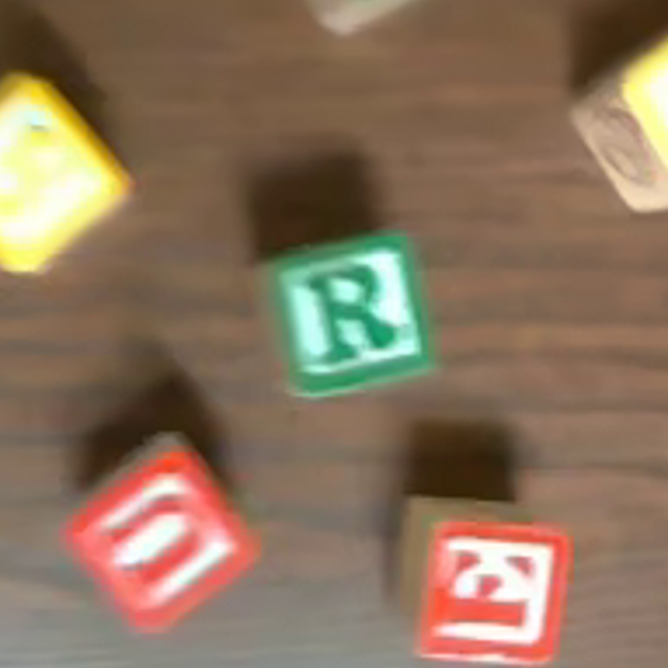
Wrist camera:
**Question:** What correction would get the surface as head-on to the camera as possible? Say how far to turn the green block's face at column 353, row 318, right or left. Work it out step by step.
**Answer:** Normal (right, down, forward): (0.16, 0.06, -0.99)
Result: turn it 10 degrees left

